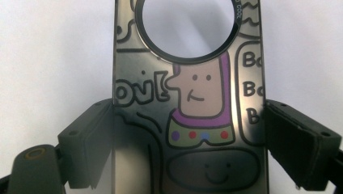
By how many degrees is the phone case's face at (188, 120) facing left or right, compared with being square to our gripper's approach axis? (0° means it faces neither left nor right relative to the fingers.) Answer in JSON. {"direction": "left", "degrees": 2}
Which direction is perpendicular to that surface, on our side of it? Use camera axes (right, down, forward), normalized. [-0.03, -0.06, -1.00]
